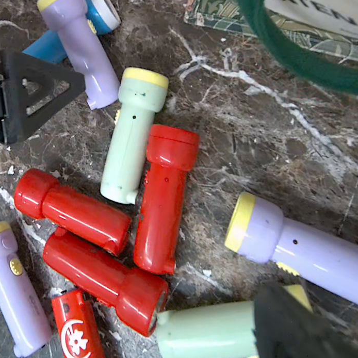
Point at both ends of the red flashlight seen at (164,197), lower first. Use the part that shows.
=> (149,272) and (177,128)
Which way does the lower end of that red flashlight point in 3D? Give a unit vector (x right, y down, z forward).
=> x=-0.22, y=0.97, z=0.08
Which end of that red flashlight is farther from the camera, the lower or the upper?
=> Lower
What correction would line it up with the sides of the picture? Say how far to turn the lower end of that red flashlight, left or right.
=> Turn it right by 11°
